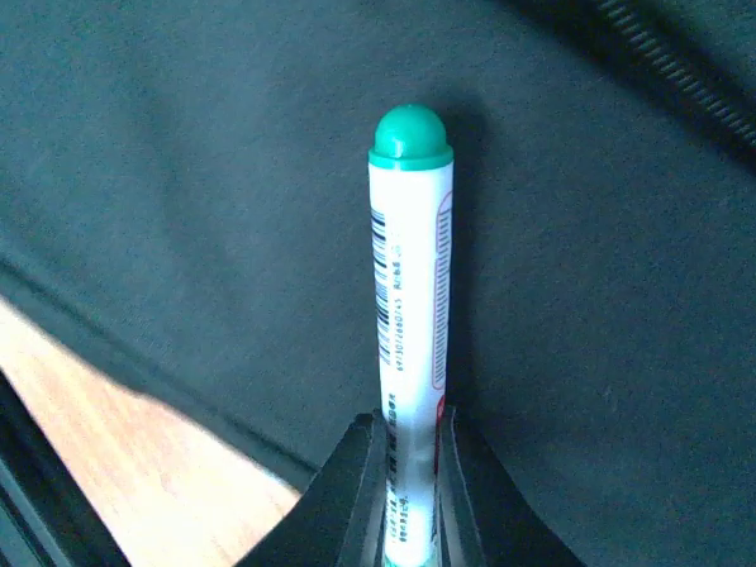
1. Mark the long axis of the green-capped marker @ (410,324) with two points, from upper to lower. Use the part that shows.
(409,105) and (412,566)
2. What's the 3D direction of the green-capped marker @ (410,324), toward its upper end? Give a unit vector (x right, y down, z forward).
(-0.03, -0.90, -0.43)
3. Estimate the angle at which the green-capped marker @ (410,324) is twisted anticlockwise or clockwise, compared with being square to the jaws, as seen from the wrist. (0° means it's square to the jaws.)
1° anticlockwise
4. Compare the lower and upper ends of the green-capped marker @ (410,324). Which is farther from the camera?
lower
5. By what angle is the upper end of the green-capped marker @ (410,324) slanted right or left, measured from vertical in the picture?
0°
